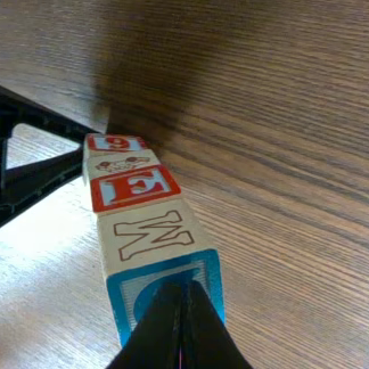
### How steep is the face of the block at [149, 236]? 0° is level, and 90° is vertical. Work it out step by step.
Normal (right, down, forward): [-0.01, -0.91, -0.41]
Up: [-0.48, 0.25, -0.84]
Result: 83 degrees

